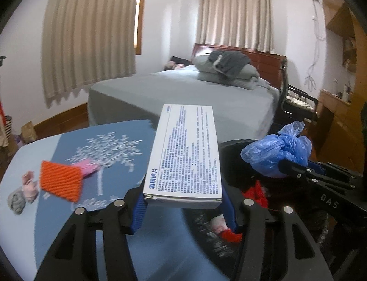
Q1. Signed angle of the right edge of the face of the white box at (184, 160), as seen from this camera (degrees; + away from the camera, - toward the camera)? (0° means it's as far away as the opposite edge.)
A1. 3

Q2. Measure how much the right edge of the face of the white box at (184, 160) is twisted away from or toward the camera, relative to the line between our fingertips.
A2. away by 1°

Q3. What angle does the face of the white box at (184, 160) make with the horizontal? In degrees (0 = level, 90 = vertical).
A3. 18°

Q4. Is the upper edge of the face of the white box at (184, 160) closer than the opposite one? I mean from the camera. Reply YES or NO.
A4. NO

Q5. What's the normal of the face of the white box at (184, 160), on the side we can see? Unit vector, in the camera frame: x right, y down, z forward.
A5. [0.04, -0.63, -0.77]

